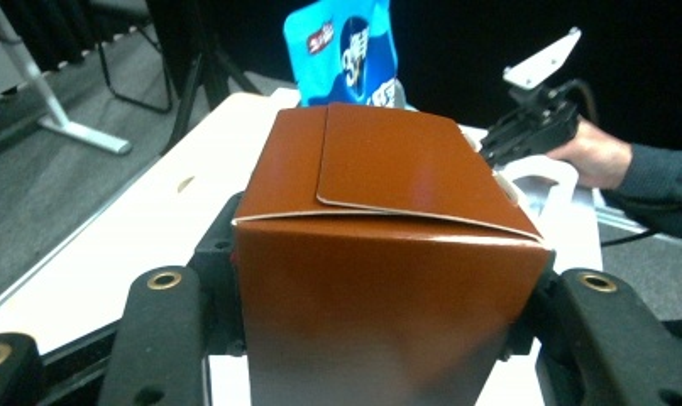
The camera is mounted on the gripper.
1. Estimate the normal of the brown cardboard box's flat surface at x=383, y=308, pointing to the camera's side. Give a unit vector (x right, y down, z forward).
x=0.03, y=0.50, z=-0.87
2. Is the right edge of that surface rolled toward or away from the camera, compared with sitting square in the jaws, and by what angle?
toward the camera by 1 degree
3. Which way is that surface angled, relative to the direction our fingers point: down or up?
down
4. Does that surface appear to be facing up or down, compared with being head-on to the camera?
down
